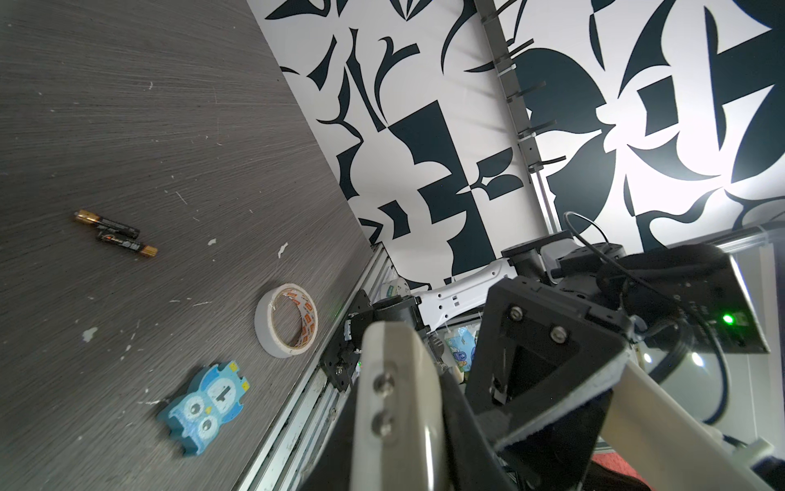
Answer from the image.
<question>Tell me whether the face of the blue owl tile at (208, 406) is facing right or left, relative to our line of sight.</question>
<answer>right</answer>
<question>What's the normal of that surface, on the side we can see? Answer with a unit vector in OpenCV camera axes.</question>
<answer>[0.87, -0.32, -0.38]</answer>
